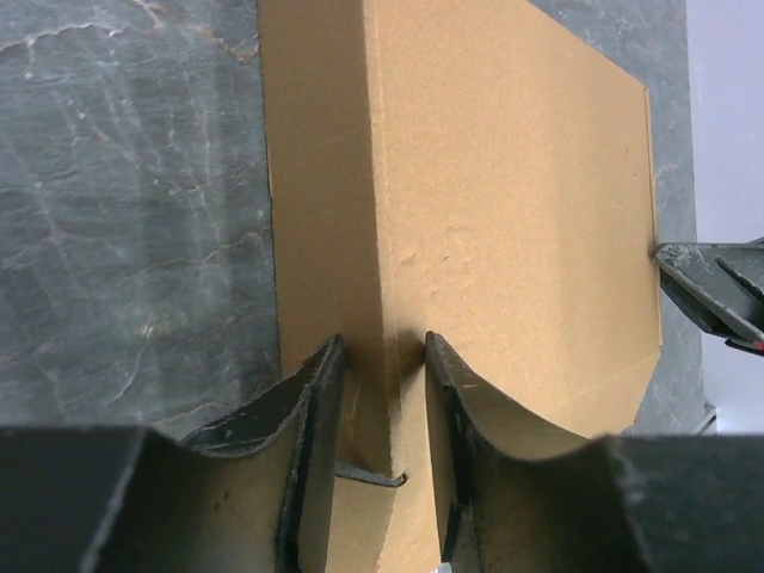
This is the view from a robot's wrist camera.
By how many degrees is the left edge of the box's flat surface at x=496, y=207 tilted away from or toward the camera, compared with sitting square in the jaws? 44 degrees toward
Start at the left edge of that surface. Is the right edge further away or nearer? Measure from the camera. further away
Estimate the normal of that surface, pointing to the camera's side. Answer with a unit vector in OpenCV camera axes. [0.68, -0.03, -0.73]
